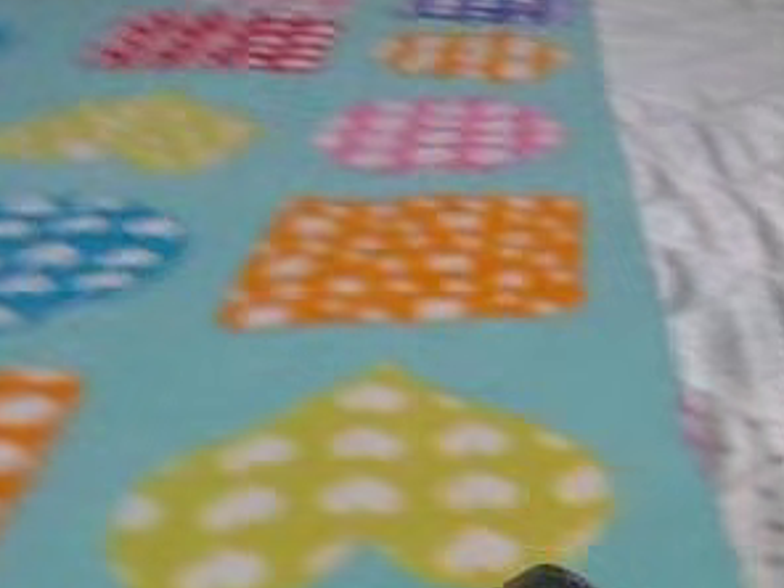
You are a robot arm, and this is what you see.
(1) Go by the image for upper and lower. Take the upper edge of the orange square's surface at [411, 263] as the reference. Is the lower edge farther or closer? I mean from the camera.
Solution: closer
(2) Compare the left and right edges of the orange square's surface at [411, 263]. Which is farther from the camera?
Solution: the left edge
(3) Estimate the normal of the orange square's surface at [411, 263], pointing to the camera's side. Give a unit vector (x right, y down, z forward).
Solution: [-0.11, -0.92, -0.38]
